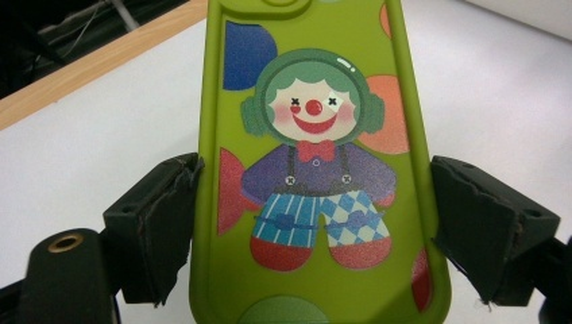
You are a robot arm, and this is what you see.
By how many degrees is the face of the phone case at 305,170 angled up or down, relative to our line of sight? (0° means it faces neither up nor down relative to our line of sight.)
14° up

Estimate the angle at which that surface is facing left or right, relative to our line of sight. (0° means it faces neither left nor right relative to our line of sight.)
6° right

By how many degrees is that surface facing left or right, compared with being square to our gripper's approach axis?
3° right

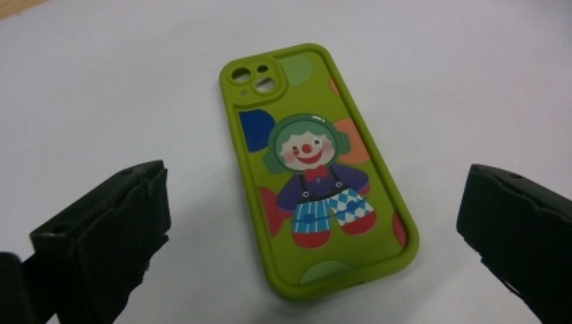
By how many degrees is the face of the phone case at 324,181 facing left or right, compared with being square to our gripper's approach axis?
4° left

